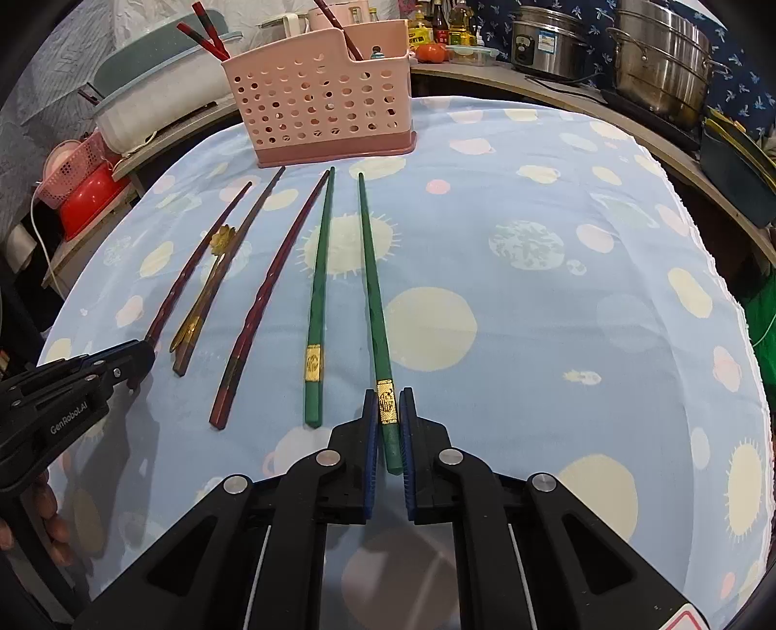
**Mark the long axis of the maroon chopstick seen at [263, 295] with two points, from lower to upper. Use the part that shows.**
[215, 428] and [328, 170]

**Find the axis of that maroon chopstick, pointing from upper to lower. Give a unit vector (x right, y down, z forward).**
[-0.11, 0.80, -0.58]

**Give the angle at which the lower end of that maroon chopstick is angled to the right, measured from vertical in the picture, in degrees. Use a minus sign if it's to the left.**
-24

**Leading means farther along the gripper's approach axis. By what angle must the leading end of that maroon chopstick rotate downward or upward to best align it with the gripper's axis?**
turn it down by 41 deg

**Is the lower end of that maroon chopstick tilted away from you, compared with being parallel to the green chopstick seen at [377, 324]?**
yes

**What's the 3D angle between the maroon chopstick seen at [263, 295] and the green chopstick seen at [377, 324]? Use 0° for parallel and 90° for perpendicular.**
13 deg

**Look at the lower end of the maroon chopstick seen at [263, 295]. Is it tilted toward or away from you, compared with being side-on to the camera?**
toward

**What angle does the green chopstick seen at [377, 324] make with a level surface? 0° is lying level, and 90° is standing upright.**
3 deg

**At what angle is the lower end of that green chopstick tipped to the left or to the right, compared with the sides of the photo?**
right by 7 deg

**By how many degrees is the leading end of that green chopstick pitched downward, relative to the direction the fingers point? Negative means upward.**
-38

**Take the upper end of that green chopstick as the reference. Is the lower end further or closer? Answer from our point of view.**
closer

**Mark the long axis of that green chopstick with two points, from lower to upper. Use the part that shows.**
[395, 475] and [360, 173]

